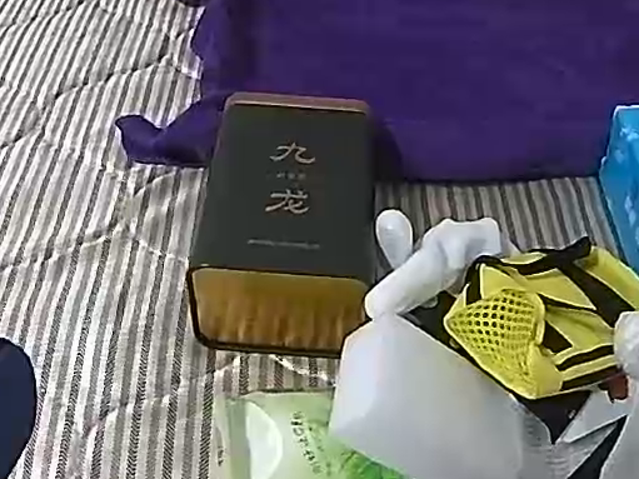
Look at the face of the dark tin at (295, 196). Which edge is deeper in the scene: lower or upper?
The upper edge.

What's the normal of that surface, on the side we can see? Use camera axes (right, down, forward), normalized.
x=0.04, y=-0.66, z=-0.75

